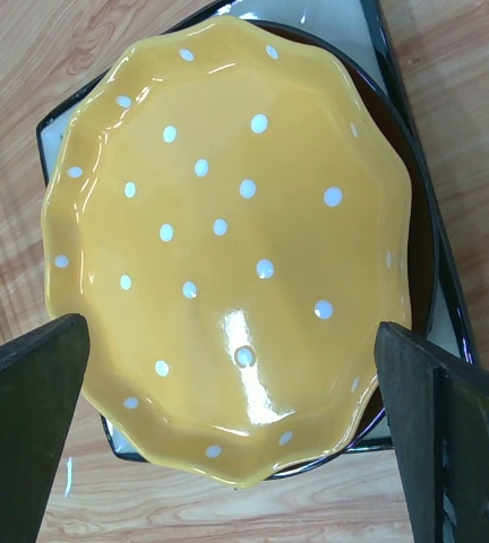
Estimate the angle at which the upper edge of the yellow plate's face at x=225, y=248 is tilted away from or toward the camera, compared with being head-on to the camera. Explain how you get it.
Normal (right, down, forward): (-0.53, 0.08, -0.84)
Result: 3 degrees toward
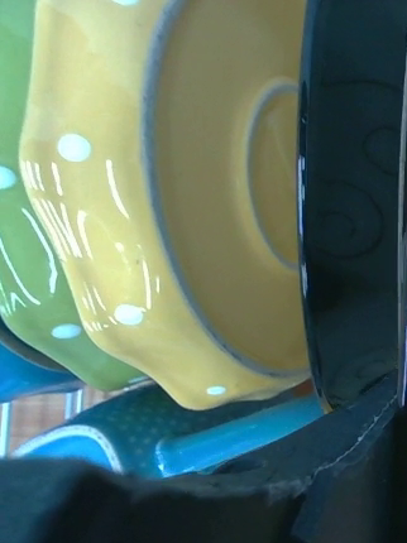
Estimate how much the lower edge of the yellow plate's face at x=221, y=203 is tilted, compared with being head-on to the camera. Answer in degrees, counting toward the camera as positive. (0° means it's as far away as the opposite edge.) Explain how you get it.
Normal (right, down, forward): (0.78, 0.00, -0.63)
Result: 4
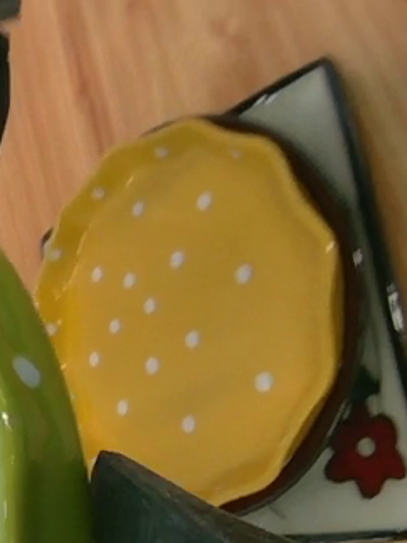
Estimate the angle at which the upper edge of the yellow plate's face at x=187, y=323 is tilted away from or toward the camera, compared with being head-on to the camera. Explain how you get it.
Normal (right, down, forward): (-0.67, -0.08, -0.74)
Result: 3 degrees away
